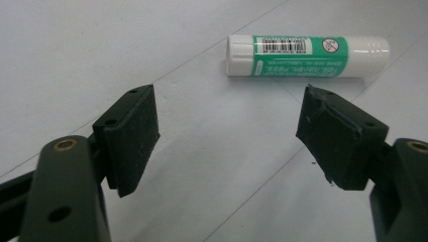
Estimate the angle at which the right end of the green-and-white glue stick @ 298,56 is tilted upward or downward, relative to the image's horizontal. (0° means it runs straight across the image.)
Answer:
3 degrees downward.
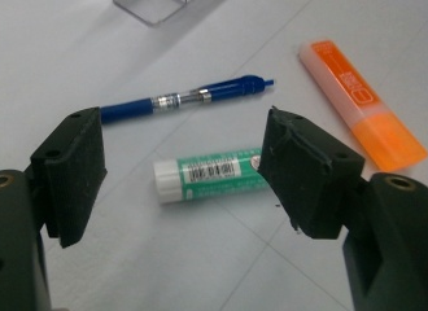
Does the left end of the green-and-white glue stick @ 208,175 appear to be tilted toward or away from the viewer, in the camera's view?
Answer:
Toward the viewer.
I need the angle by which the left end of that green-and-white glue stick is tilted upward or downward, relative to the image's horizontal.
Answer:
8 degrees downward.
